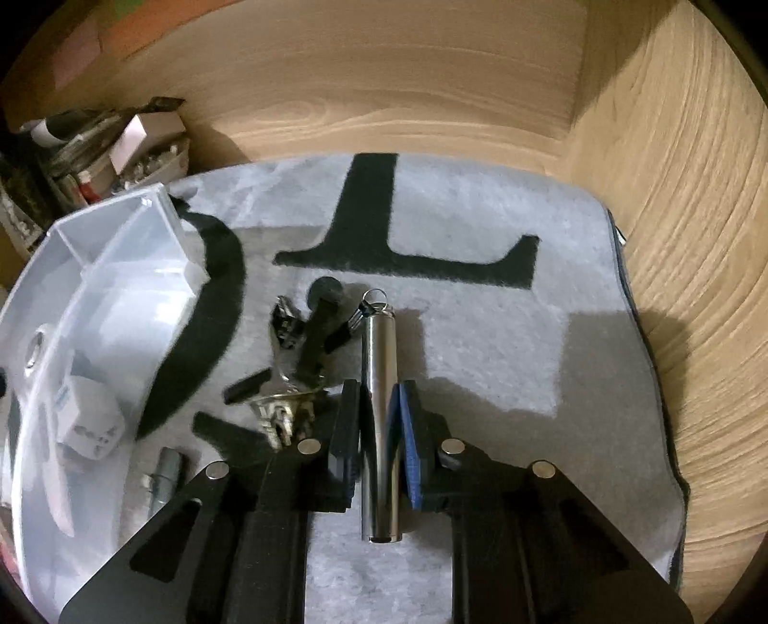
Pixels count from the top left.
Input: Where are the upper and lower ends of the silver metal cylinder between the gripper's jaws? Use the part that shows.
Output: column 378, row 304 and column 380, row 543
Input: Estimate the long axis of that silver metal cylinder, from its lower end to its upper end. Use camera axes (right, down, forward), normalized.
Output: [-0.02, -0.84, 0.55]
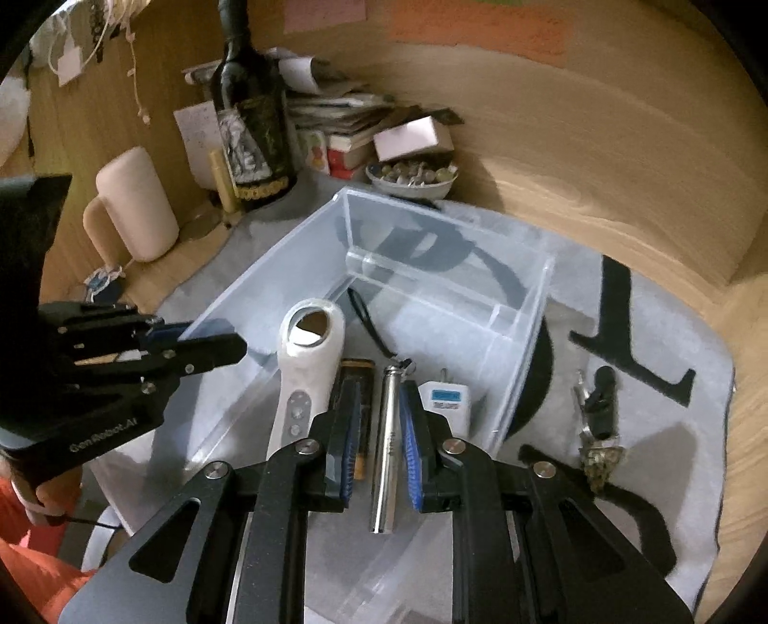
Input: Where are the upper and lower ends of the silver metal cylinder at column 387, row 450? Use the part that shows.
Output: column 392, row 365 and column 381, row 533
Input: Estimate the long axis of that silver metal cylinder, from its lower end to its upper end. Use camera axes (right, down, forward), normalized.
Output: [0.06, -0.79, 0.61]
